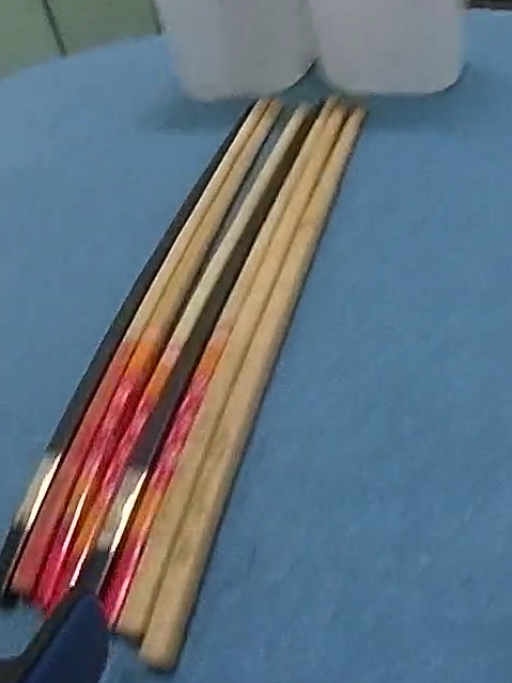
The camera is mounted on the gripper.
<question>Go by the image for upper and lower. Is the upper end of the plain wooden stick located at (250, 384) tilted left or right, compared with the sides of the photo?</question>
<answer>Right</answer>
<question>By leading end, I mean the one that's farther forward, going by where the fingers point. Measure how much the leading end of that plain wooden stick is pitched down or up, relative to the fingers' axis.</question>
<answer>40 deg up</answer>
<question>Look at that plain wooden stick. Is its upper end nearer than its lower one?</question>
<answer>No</answer>
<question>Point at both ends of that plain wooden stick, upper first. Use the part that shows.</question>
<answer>(361, 107) and (152, 667)</answer>
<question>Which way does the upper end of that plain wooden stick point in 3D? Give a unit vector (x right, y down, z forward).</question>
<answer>(0.28, -0.72, 0.63)</answer>
